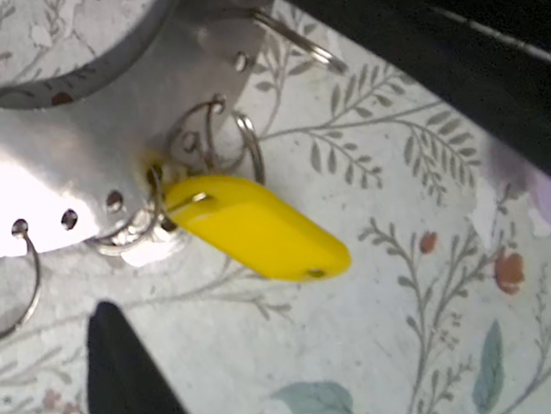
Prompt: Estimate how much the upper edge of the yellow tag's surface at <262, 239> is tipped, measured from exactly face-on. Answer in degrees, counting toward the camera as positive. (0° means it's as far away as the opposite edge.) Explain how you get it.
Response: Normal (right, down, forward): [0.17, 0.79, -0.58]
Result: 56

